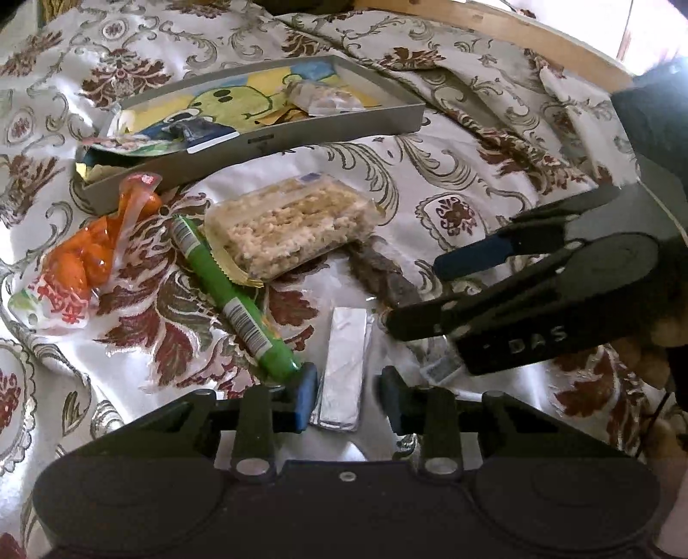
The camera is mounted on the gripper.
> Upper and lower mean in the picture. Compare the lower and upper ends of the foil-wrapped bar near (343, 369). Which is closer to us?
the lower end
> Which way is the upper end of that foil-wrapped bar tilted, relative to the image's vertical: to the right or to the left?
to the right
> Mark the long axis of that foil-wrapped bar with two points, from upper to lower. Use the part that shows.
(355, 307) and (332, 430)
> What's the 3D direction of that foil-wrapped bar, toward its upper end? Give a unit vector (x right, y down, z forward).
(0.16, -0.70, 0.69)
